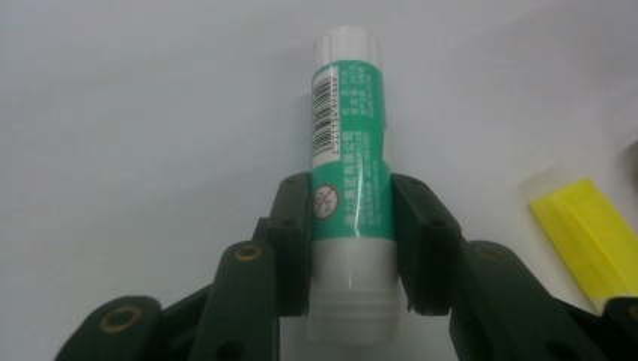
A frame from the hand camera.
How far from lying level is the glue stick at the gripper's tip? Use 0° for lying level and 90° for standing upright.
5°
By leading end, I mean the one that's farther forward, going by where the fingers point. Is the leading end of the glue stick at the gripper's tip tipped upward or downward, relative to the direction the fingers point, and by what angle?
Upward by 60°
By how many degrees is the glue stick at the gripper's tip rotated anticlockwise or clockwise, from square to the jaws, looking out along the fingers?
0°
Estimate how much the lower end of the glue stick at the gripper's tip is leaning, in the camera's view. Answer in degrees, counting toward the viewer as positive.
15
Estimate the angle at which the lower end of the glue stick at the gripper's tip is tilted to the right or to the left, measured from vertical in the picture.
To the right by 2°
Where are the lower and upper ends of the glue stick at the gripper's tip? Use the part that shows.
x=356, y=343 and x=346, y=27
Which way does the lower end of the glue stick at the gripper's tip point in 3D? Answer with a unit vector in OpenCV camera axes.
[0.01, 0.97, -0.22]
